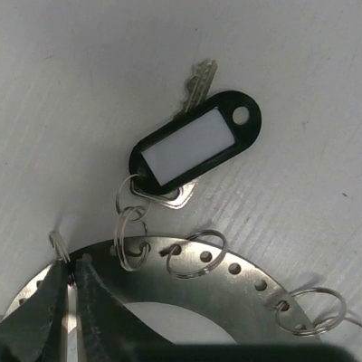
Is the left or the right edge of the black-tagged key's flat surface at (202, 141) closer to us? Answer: left
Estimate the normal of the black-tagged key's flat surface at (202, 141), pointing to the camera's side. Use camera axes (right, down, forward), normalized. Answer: x=0.12, y=0.10, z=-0.99
